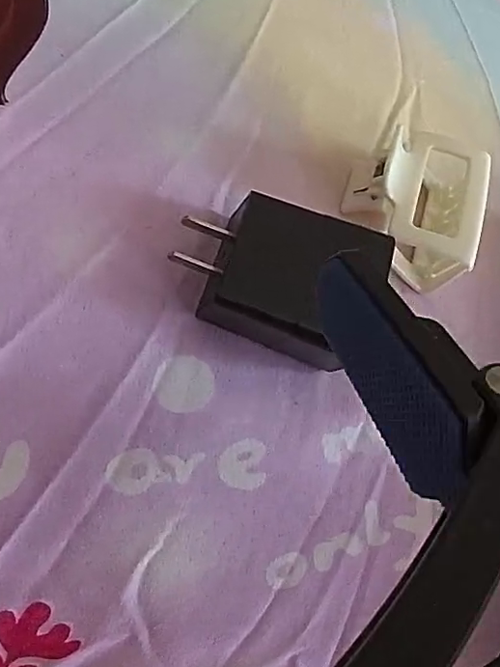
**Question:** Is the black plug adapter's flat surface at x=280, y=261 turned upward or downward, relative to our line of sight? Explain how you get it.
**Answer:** Normal (right, down, forward): (0.09, -0.25, -0.96)
Result: Upward

